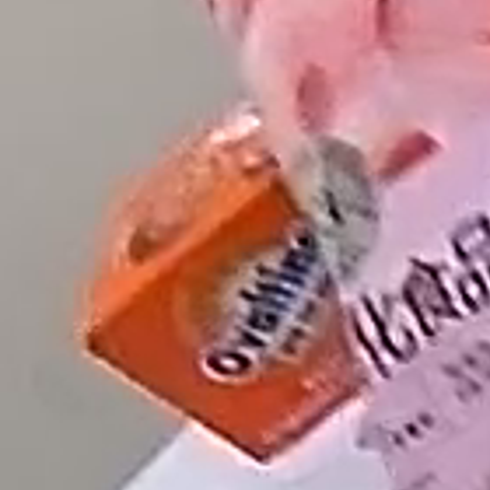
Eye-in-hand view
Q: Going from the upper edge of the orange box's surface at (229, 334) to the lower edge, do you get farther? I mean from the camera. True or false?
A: True
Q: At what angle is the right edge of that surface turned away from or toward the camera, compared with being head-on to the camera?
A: 8 degrees toward the camera
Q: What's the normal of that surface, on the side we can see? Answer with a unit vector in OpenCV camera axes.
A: x=-0.11, y=0.60, z=-0.79
